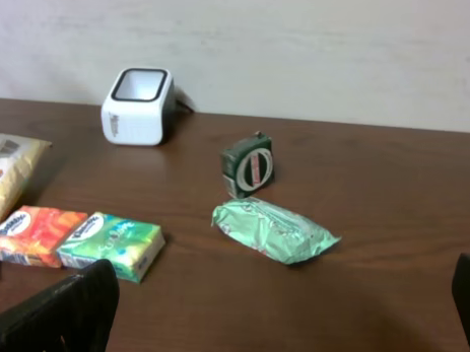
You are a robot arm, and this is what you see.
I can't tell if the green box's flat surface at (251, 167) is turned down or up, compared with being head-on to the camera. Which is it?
Down

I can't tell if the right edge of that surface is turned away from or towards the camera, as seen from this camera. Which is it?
Away from the camera

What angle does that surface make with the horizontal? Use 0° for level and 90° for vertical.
88°

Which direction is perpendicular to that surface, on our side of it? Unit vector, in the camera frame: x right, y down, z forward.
x=0.54, y=0.41, z=-0.73

